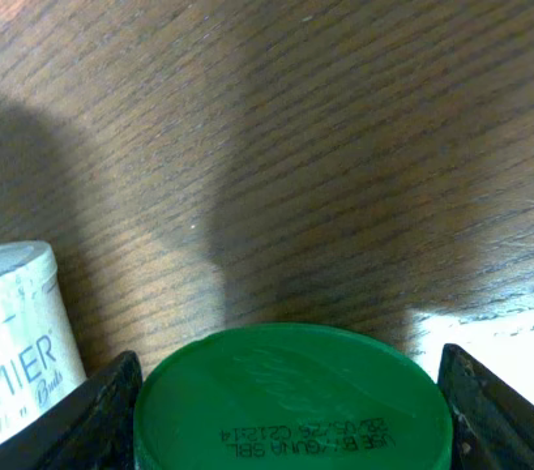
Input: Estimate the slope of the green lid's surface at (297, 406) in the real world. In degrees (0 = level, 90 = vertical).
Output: 63°
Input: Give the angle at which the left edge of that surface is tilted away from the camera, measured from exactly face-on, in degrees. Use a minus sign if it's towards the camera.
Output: -3
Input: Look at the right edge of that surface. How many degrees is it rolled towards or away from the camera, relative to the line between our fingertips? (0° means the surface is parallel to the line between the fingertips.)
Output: 1° away
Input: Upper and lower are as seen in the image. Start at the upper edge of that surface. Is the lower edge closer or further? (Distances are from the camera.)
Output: closer
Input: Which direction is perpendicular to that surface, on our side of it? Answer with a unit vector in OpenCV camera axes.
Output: [0.00, -0.72, -0.69]
